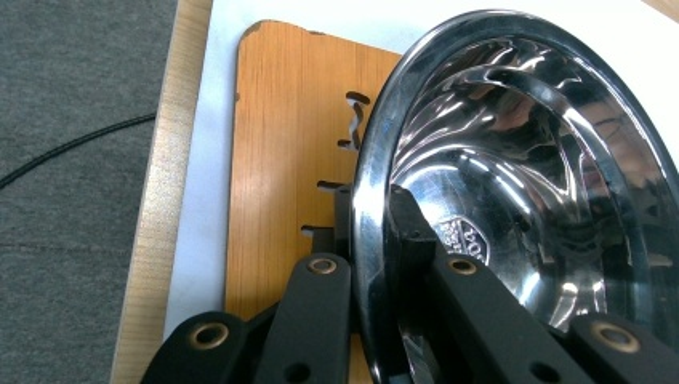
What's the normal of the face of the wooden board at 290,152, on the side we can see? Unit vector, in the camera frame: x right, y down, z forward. [0.39, -0.20, -0.90]
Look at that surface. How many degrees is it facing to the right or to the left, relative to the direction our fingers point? 26° right
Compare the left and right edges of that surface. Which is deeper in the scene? right
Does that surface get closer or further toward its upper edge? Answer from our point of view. further
